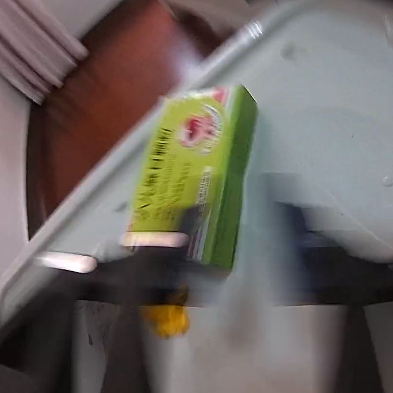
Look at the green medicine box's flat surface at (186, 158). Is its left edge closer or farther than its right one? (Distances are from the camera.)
Farther
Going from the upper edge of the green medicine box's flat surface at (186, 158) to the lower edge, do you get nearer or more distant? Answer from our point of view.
Nearer
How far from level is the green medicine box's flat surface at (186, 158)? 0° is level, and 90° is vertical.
5°
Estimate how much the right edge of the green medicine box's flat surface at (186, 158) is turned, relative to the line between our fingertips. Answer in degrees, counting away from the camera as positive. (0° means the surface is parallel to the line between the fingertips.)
-22
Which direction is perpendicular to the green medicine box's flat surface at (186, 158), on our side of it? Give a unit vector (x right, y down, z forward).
x=-0.49, y=-0.33, z=-0.81
